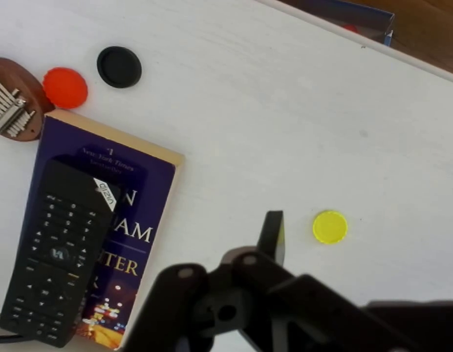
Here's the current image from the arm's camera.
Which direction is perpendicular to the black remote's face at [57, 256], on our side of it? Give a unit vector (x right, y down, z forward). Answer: [-0.21, 0.29, -0.93]
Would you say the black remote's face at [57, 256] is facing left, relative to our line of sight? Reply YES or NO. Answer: YES
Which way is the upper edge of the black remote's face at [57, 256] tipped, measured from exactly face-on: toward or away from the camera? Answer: toward
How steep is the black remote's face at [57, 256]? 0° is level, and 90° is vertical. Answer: 1°
